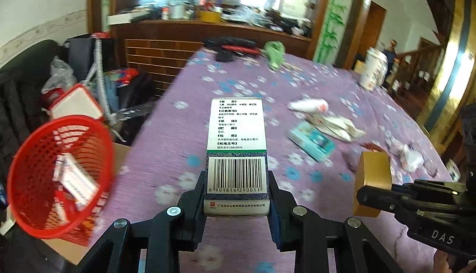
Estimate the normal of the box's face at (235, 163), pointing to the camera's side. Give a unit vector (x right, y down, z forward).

(0.01, -0.47, -0.88)

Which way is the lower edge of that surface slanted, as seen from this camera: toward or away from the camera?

toward

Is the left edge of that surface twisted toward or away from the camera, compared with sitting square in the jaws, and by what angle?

0°

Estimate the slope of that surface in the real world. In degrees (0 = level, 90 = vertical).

21°

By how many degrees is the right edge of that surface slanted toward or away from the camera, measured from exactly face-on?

0°

